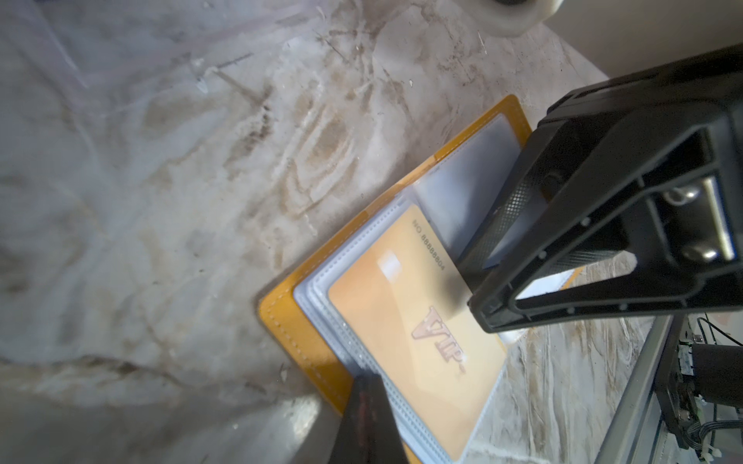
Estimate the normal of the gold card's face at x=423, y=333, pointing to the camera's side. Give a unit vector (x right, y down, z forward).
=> x=0.50, y=-0.14, z=-0.86
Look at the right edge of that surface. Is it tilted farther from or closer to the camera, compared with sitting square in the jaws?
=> Farther from the camera.
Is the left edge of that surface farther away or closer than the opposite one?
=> Closer.
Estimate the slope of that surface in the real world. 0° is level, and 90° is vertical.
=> 6°.
